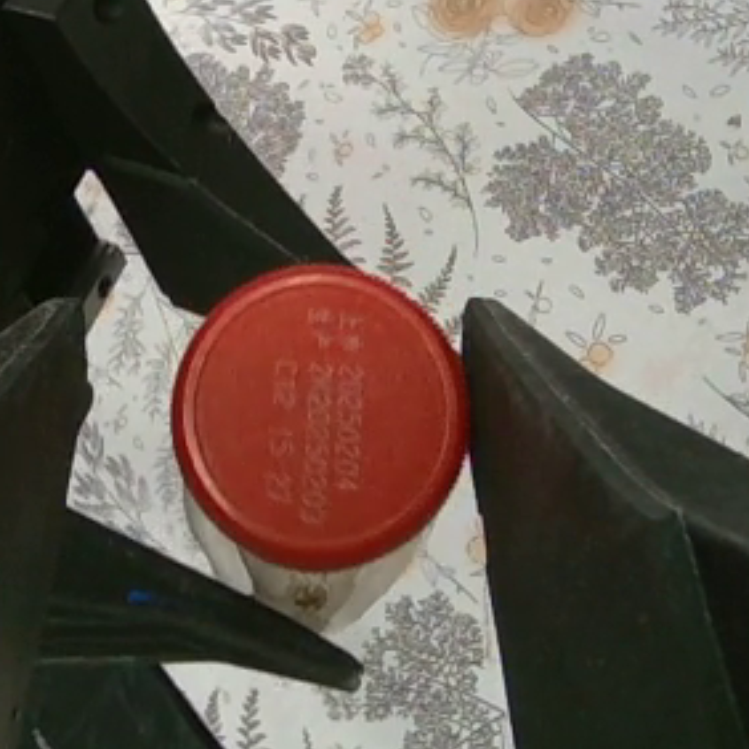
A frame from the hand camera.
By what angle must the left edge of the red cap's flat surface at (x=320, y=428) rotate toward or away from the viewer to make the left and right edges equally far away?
0 degrees
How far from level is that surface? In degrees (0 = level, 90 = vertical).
29 degrees
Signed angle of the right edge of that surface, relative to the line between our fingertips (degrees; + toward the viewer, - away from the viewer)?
2
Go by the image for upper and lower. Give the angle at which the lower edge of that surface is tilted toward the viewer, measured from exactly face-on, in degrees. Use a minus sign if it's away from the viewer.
7
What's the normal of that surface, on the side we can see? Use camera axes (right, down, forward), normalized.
(0.04, -0.17, -0.98)
